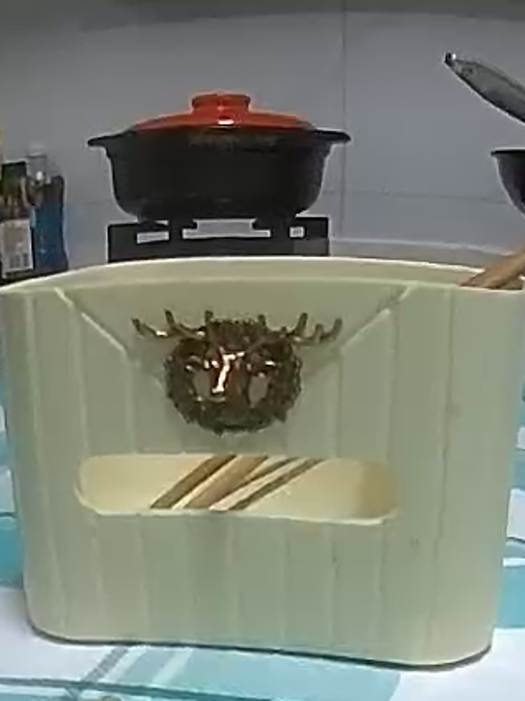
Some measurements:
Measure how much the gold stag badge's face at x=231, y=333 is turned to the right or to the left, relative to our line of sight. 15 degrees left
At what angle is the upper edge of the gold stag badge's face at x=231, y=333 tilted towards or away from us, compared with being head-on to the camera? 6 degrees towards
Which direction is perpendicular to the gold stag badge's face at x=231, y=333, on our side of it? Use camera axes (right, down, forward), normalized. (-0.23, 0.12, -0.97)
